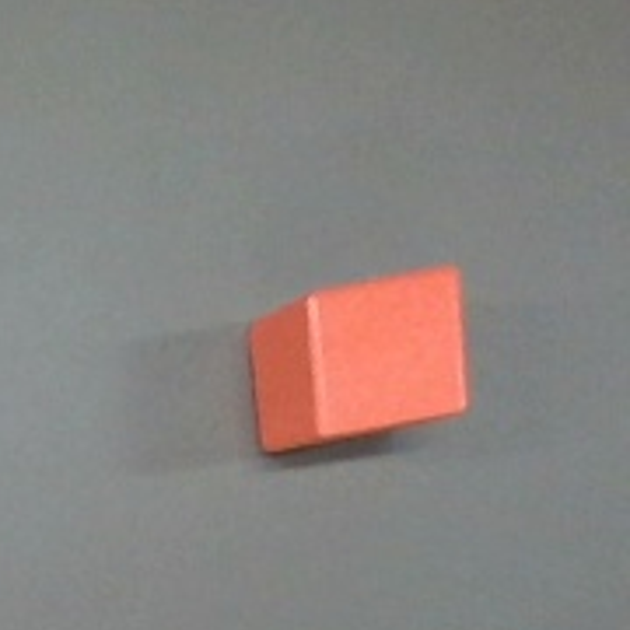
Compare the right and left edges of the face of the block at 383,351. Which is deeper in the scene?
the right edge
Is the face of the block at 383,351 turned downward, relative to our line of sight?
no
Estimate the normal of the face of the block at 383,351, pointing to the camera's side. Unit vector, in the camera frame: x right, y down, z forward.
(0.38, -0.17, -0.91)
